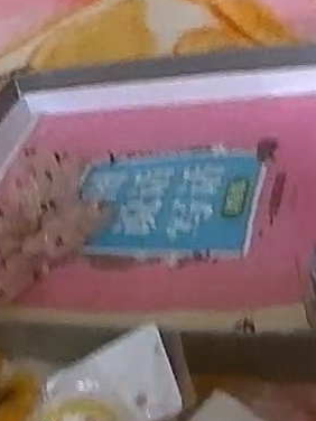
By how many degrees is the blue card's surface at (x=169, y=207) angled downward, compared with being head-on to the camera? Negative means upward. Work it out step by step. Normal (right, down, forward): [-0.29, -0.70, -0.65]
Result: -47
